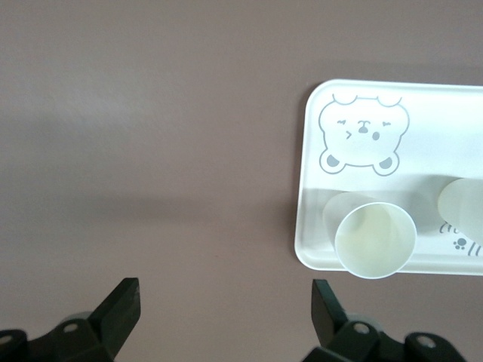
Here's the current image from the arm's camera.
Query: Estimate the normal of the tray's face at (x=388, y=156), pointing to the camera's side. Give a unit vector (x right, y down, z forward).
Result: (0.00, 0.19, -0.98)
